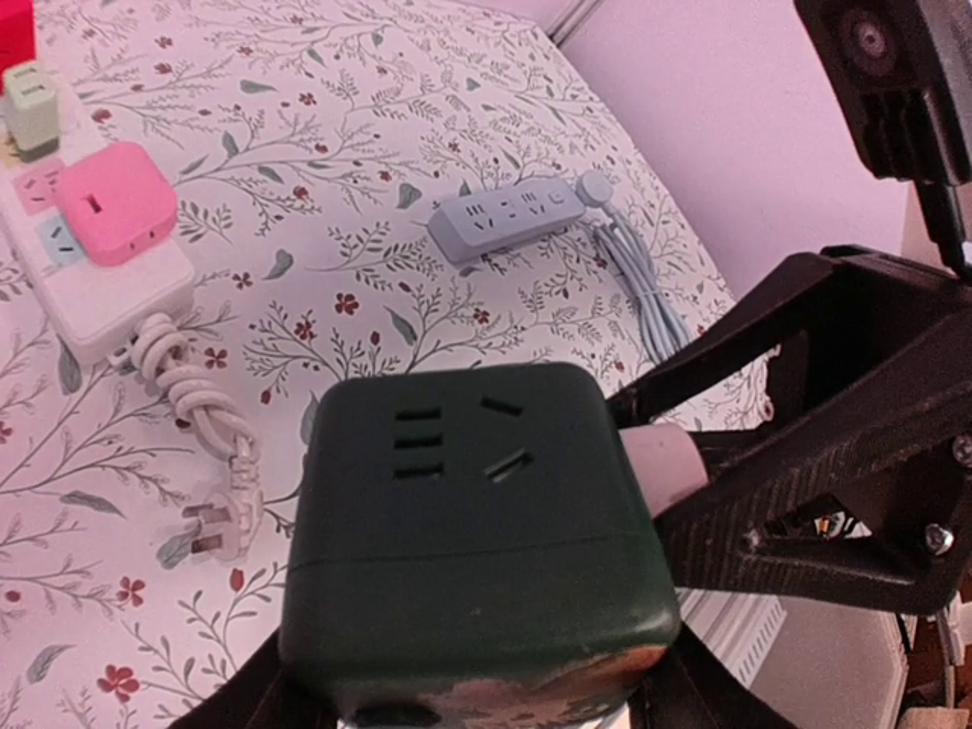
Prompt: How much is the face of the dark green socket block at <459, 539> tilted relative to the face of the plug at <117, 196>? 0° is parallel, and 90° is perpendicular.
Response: 41°.

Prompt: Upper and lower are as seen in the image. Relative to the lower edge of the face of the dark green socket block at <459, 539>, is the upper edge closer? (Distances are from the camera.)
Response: No.

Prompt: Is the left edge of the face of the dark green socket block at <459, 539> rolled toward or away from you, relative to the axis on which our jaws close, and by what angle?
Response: 1° away from me.

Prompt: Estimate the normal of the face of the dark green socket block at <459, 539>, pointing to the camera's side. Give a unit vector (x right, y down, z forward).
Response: (-0.01, -0.77, -0.64)

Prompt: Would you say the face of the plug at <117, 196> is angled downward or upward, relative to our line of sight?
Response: Upward.

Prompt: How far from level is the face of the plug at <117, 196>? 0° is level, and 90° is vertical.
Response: 7°.

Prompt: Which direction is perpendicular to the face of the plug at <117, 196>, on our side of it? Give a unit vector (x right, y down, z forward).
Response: (0.49, -0.31, -0.82)

